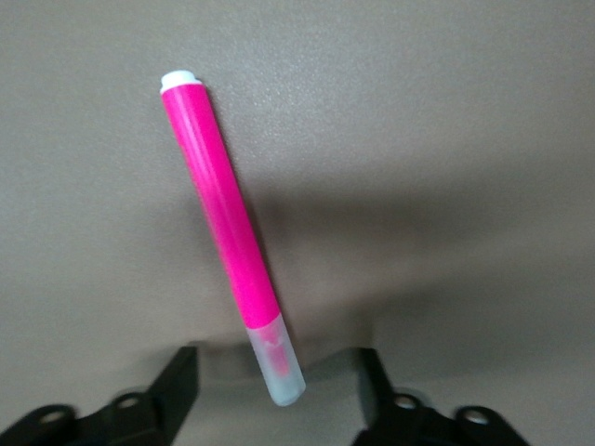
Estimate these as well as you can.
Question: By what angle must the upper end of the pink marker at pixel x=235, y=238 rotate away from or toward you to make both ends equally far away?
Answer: Turn it away from me by 14 degrees.

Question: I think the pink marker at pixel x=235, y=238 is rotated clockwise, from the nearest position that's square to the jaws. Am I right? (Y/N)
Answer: N

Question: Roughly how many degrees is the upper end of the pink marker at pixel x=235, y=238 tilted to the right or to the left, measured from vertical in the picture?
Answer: Left by 20 degrees.

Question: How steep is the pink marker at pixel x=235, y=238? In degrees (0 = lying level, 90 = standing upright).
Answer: 1 degree.

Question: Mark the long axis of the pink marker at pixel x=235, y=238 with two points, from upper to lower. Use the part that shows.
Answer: x=176, y=70 and x=294, y=402

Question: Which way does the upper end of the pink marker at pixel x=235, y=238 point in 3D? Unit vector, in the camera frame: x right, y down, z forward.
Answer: [-0.29, -0.93, -0.21]

